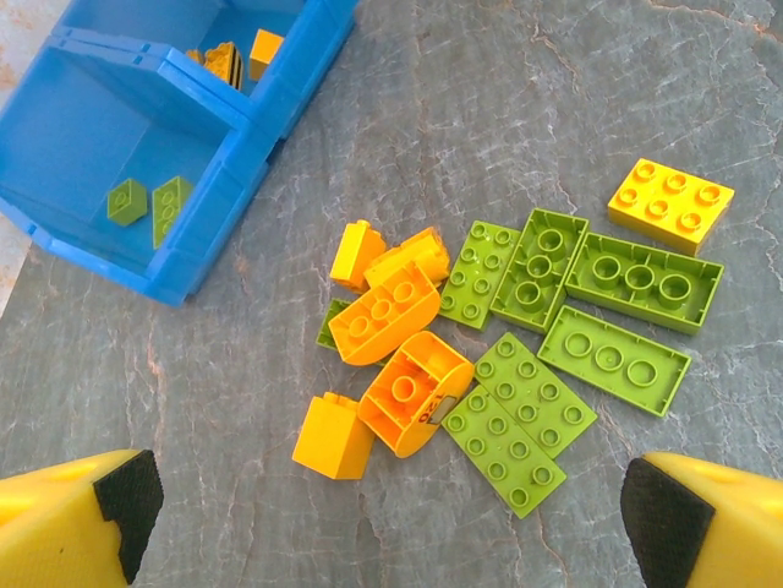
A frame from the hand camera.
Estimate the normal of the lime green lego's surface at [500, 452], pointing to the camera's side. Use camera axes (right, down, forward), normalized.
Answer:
x=-0.39, y=-0.31, z=-0.87
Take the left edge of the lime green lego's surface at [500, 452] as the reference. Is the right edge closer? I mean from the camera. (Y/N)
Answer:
Y
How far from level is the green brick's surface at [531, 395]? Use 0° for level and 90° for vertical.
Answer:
2°
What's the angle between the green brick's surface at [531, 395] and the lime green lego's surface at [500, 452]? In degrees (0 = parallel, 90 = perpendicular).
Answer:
2°
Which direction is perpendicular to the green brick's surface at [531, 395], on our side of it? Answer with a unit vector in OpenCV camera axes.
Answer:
x=-0.41, y=-0.29, z=-0.86
